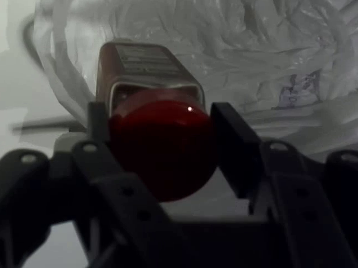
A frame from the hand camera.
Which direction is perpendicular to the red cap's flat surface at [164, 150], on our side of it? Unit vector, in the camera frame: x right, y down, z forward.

[0.23, 0.35, -0.91]

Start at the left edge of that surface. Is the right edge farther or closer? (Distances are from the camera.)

Farther.

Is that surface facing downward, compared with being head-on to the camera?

Yep.

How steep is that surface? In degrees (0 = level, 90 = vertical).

11 deg.

